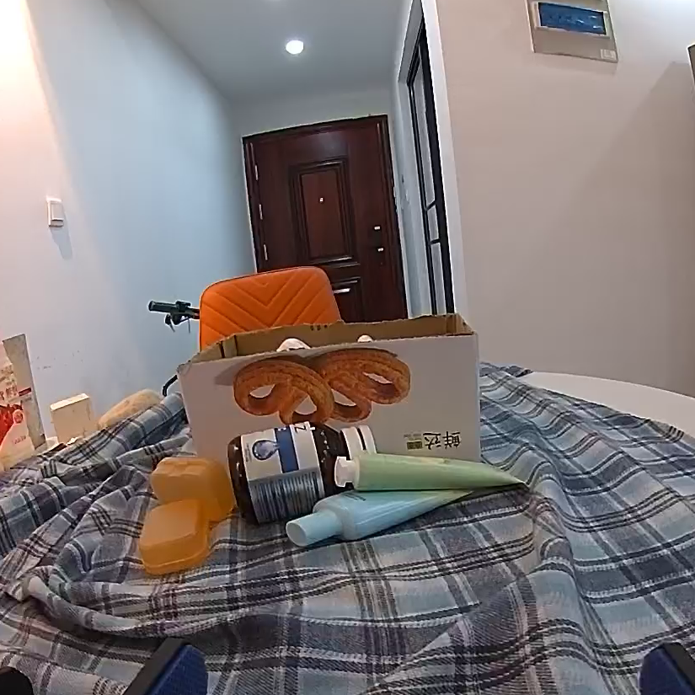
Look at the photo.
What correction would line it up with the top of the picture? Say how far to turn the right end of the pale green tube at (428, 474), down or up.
turn it up by 2°
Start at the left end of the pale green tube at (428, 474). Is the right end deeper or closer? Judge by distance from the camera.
deeper
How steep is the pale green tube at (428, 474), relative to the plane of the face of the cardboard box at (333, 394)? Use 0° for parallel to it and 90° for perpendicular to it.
15°
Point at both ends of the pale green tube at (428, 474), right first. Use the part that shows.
(521, 477) and (335, 471)
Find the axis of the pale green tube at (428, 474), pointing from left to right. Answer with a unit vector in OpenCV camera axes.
[0.98, 0.09, 0.18]
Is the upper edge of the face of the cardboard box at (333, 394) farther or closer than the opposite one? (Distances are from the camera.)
closer
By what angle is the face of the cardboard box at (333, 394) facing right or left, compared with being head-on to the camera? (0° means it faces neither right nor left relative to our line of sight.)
left by 8°
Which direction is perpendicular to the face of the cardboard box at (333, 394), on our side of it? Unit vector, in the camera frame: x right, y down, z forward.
[-0.11, 0.19, -0.98]
